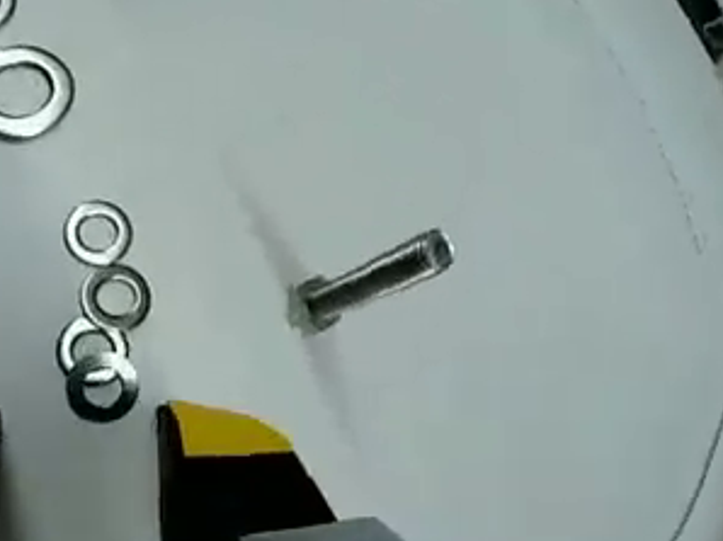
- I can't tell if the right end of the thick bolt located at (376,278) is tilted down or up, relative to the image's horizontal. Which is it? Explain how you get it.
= Ends: right (450,242); left (300,310)
Result: up
